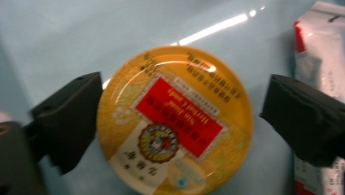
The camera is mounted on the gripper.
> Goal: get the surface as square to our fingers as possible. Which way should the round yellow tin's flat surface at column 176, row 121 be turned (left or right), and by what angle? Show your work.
Normal (right, down, forward): (0.04, -0.01, -1.00)
Fingers: (0.00, -0.30, 0.95)
Result: turn it left by 2°
